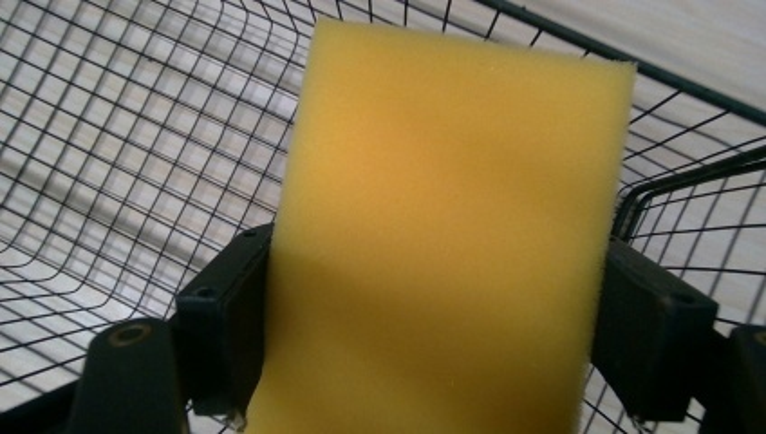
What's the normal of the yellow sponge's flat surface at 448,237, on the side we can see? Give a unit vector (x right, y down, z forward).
[-0.07, 0.02, -1.00]
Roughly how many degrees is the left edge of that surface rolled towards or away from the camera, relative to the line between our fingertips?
5° away.
